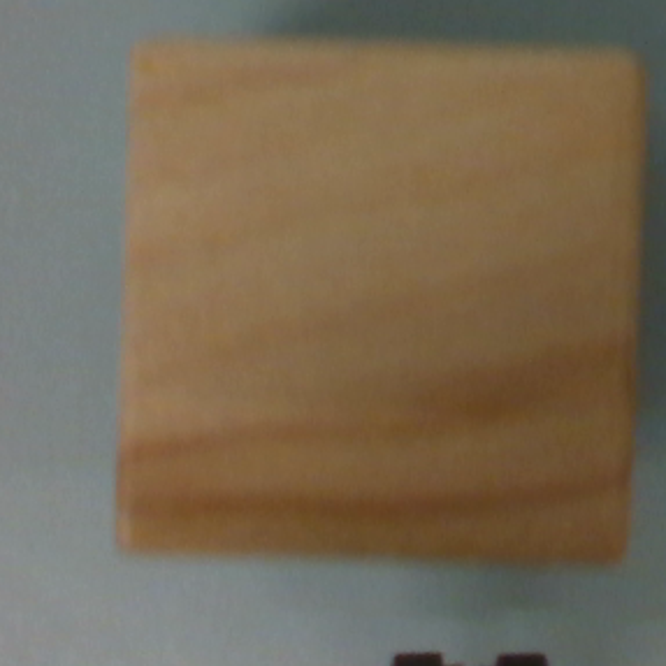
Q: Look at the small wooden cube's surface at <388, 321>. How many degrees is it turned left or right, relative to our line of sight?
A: 3 deg left
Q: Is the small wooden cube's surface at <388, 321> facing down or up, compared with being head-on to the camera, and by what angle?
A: 8 deg down
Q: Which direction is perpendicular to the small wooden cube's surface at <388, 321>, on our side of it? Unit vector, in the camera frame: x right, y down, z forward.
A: (-0.09, 0.14, -0.99)
